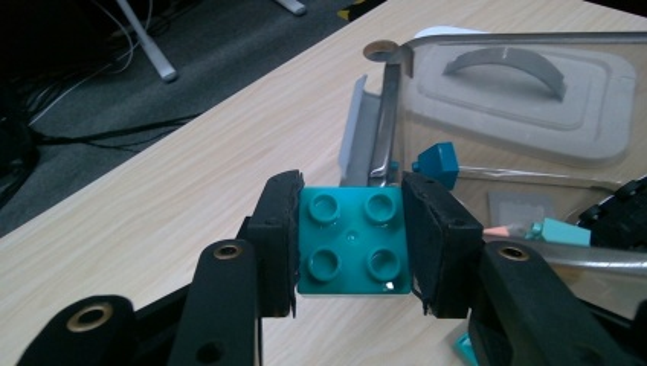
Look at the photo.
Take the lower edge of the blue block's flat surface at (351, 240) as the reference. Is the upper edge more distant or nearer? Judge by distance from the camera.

More distant

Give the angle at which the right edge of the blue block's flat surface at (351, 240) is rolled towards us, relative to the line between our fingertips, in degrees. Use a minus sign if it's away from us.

-2

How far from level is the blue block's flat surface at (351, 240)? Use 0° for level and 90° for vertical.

16°

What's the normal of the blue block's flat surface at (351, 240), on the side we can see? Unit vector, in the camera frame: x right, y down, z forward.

(0.04, -0.41, -0.91)

